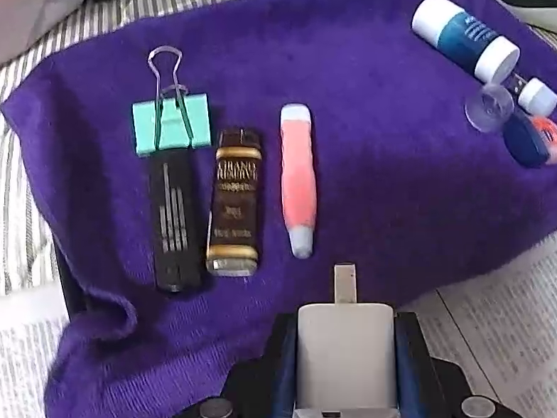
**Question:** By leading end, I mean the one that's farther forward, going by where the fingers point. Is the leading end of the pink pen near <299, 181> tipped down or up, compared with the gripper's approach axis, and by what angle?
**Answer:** up by 44°

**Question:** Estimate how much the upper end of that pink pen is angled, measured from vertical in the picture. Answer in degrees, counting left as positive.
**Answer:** 2

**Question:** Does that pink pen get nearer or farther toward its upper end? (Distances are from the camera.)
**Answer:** farther

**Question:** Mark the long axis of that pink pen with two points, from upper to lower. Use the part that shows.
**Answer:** <297, 104> and <302, 258>

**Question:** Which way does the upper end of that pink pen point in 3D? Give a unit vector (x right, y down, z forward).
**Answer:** x=-0.01, y=-0.85, z=0.52

